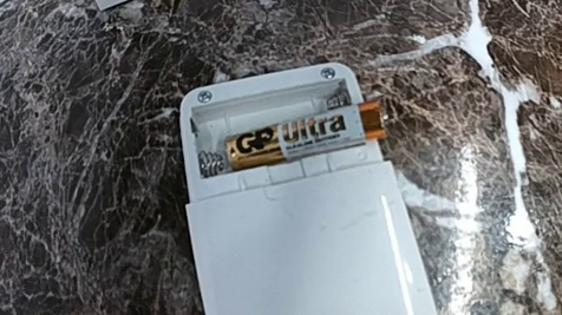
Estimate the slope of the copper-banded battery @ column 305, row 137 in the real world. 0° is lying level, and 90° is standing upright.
2 deg
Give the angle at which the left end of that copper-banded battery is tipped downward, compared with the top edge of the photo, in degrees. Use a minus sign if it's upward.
14
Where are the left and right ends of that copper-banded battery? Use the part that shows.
column 227, row 157 and column 383, row 118
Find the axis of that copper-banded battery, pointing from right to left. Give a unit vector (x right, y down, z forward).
(-0.97, 0.25, -0.03)
